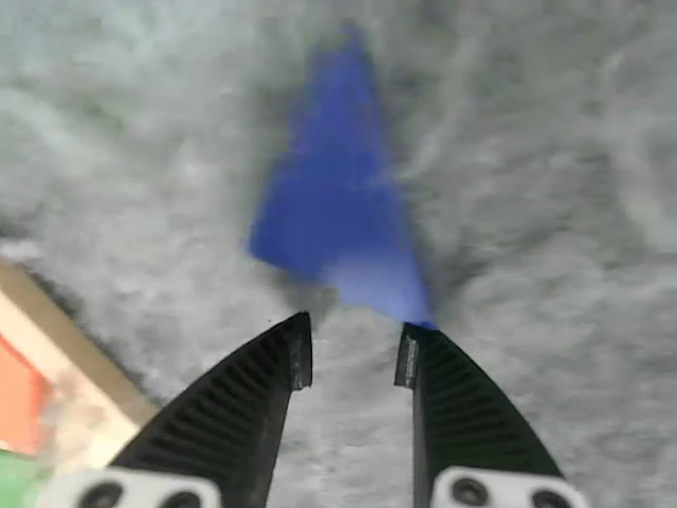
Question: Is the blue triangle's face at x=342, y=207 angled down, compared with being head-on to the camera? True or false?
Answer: true

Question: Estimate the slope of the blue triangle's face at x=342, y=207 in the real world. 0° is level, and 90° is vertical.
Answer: 0 degrees

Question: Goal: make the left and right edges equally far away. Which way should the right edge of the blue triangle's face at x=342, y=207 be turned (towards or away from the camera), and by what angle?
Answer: turn it away from the camera by 2 degrees

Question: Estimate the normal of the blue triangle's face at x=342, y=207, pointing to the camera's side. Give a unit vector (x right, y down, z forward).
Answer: x=-0.03, y=0.48, z=-0.87

